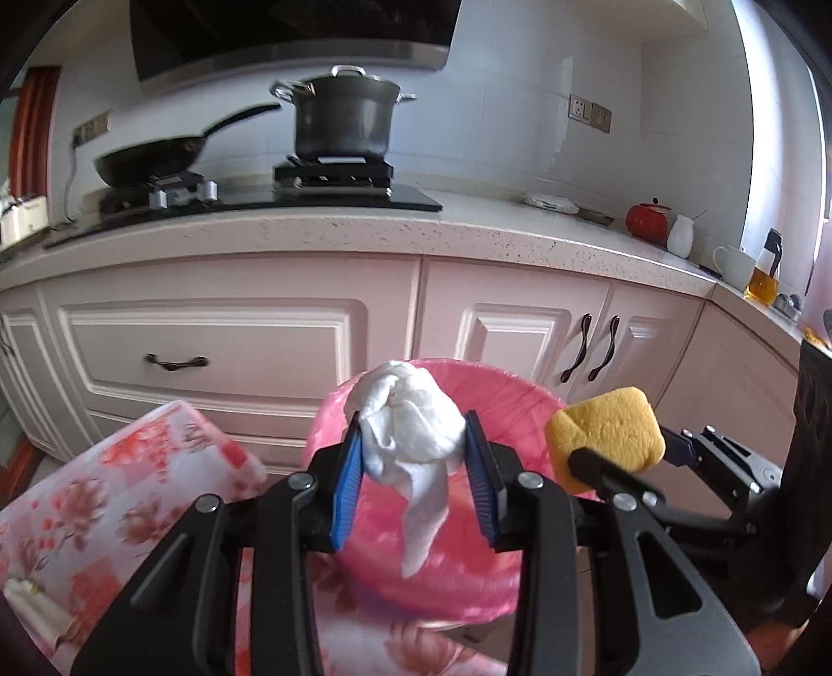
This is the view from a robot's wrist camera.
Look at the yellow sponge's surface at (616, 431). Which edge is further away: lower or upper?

Upper.

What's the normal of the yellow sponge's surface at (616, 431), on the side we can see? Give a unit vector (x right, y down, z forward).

(-0.08, -0.55, -0.83)

